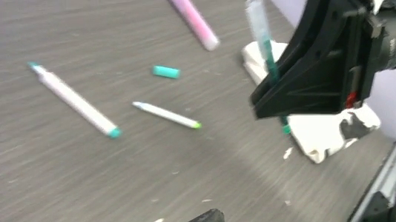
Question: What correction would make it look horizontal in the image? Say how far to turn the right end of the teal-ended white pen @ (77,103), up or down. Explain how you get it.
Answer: Ends: right (118,137); left (28,62)
Result: turn it up by 40 degrees

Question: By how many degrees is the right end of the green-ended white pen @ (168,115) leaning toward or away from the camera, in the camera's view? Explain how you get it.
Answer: Ends: right (200,127); left (133,102)
Axis, left to right (right, down, forward): (0.93, 0.35, 0.14)
Result: away by 4 degrees

